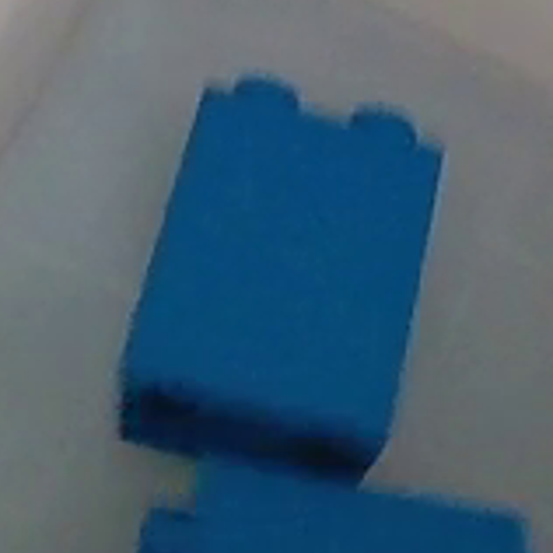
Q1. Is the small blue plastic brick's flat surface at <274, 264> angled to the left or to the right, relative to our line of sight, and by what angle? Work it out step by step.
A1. Normal (right, down, forward): x=0.07, y=-0.14, z=-0.99
Result: 4° to the right

